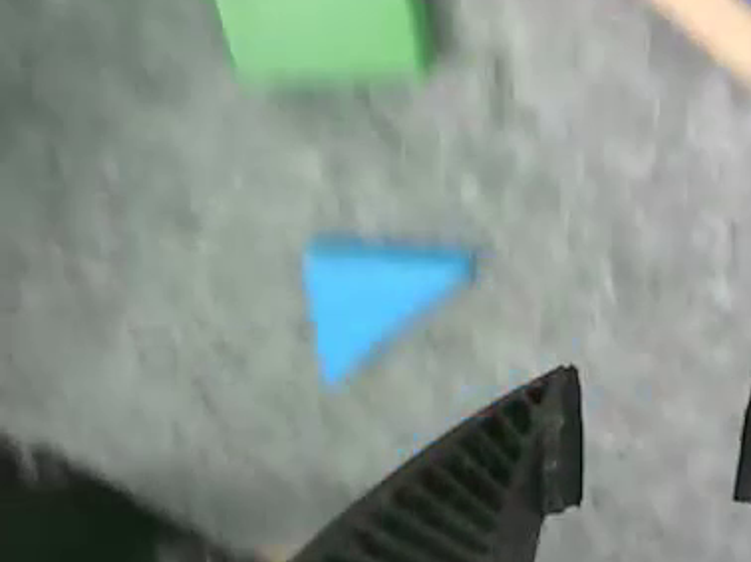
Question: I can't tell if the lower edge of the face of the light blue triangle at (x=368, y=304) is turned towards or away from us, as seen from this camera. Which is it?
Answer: Away from us.

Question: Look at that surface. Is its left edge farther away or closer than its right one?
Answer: Farther away.

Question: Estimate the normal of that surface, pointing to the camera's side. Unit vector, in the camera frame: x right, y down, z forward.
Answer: (-0.27, 0.52, -0.81)

